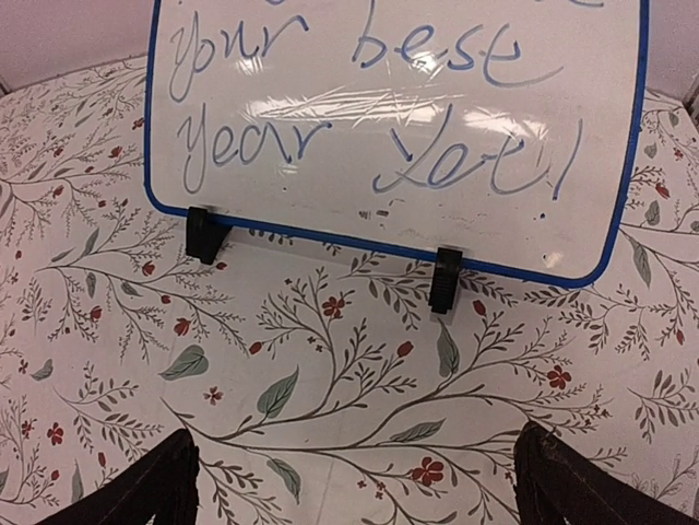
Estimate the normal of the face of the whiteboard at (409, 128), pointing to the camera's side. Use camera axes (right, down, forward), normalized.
(-0.25, 0.32, -0.91)
